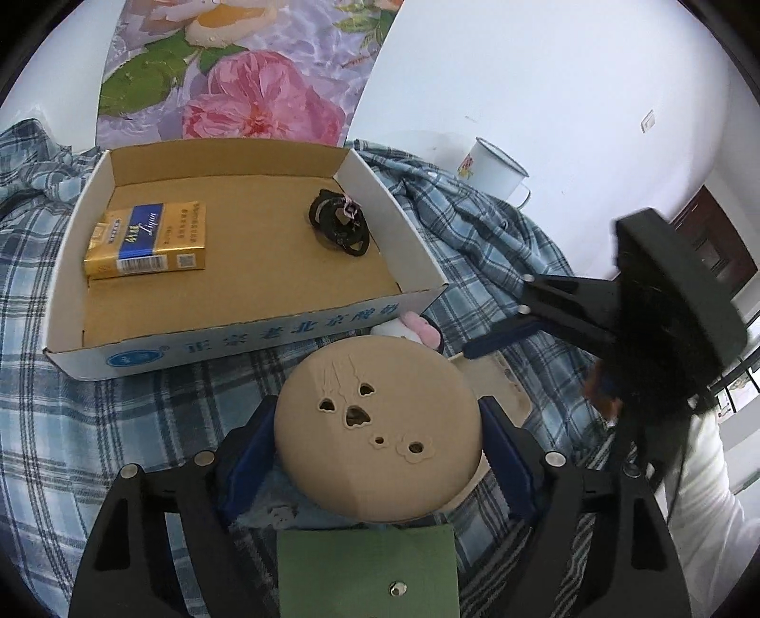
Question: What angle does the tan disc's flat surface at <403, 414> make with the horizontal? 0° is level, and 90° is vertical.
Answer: 23 degrees.

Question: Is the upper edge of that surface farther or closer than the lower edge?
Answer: Farther.

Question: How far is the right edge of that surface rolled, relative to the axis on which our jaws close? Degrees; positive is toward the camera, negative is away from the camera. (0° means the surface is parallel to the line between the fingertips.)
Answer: -4

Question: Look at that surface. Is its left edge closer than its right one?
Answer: Yes.

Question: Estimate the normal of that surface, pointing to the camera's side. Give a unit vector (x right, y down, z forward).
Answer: (0.08, -0.75, -0.65)

